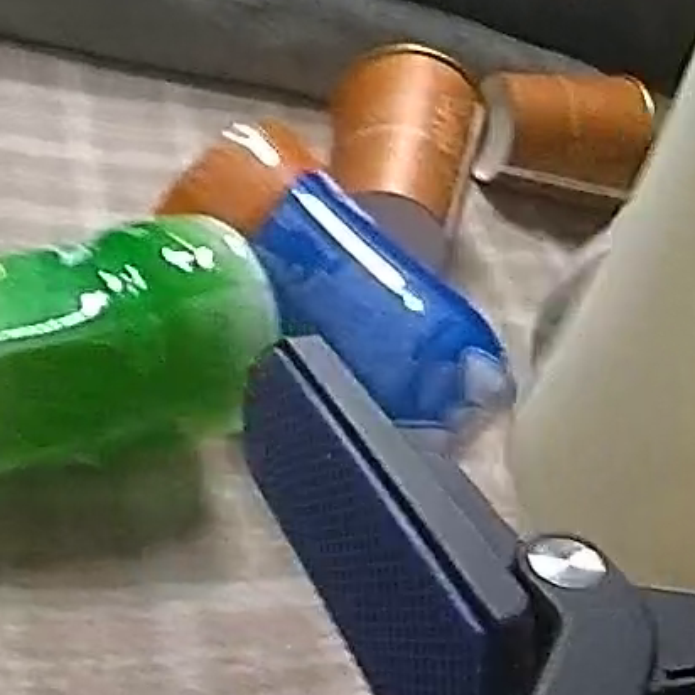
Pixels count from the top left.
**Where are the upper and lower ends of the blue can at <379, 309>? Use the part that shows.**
<275, 205> and <480, 414>

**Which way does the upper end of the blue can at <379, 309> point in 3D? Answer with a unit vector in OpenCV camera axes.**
x=-0.67, y=-0.69, z=0.29

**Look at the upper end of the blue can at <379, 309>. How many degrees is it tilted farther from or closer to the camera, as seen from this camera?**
17 deg farther from the camera

